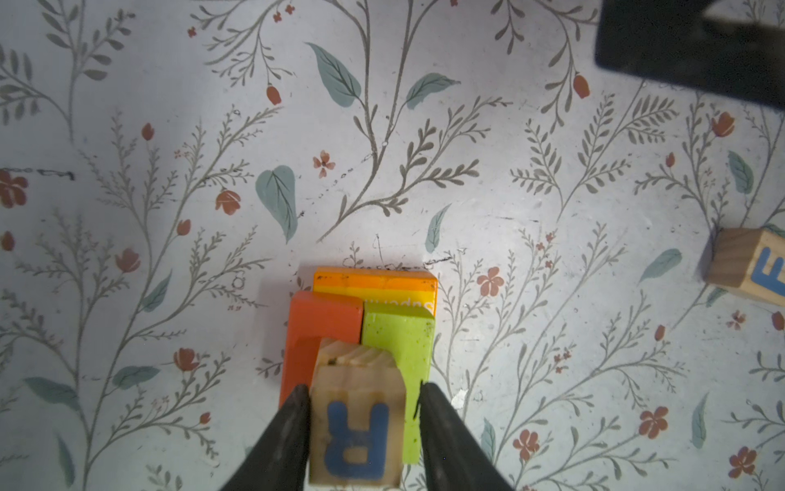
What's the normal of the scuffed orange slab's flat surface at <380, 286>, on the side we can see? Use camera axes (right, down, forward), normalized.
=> x=0.13, y=-0.01, z=-0.99
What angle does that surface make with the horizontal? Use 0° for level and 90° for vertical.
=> 6 degrees
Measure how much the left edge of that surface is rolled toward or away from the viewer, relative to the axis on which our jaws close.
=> toward by 2 degrees
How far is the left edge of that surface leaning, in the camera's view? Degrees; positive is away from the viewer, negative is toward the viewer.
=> -5
